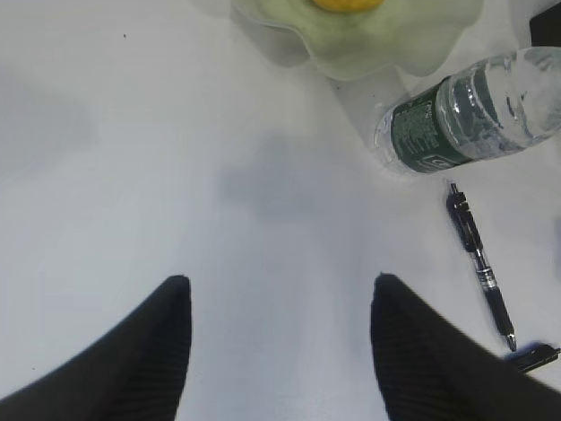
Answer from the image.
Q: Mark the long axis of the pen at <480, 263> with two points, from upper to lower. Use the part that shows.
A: <449, 184> and <514, 351>
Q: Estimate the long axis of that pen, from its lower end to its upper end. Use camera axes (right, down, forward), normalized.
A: [-0.36, -0.93, -0.05]
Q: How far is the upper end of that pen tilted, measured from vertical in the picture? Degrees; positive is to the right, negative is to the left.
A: -21
